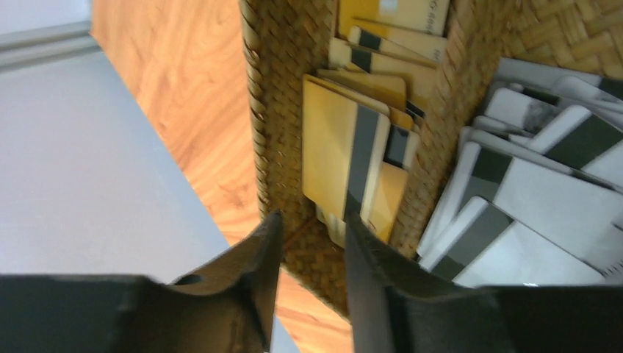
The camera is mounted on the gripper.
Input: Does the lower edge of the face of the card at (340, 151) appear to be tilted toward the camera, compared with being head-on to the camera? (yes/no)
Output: No
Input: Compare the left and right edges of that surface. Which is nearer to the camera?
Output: Right
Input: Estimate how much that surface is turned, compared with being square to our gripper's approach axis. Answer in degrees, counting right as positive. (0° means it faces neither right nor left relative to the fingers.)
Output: -41
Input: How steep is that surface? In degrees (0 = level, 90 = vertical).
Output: 1°
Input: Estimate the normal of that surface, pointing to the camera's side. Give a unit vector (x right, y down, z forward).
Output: x=-0.67, y=0.47, z=-0.58
